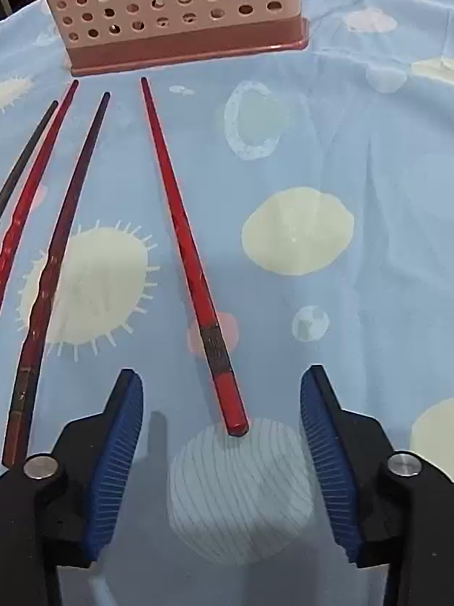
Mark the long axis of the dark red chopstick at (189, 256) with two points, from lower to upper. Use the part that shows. (239, 435) and (143, 77)
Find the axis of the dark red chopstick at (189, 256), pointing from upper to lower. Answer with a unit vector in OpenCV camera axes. x=0.25, y=0.80, z=-0.55
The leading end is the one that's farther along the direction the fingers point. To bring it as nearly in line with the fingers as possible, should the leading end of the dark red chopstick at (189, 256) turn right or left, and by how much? turn it 18 deg right
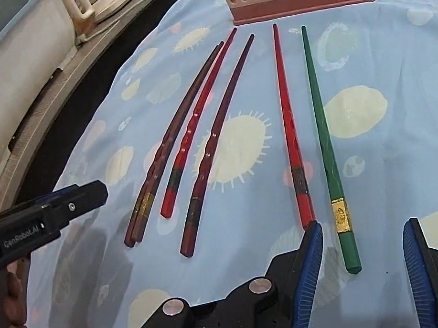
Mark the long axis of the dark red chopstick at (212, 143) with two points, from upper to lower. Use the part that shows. (252, 34) and (186, 257)
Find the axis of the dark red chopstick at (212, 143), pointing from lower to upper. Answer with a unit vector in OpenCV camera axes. x=0.22, y=-0.82, z=0.52
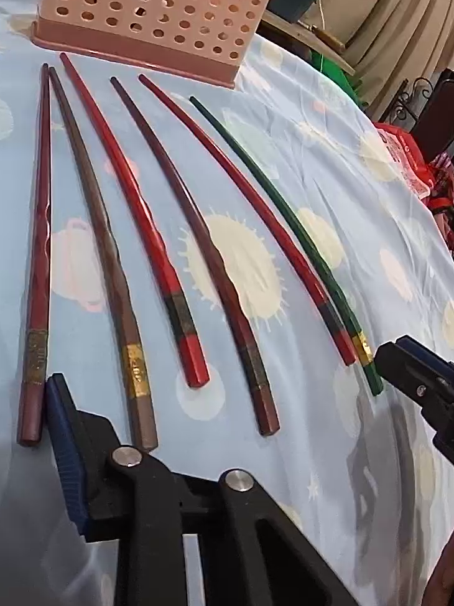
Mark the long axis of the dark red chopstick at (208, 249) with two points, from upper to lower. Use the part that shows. (112, 77) and (270, 435)
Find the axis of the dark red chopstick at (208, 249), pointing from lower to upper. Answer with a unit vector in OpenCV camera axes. x=-0.36, y=-0.89, z=0.29
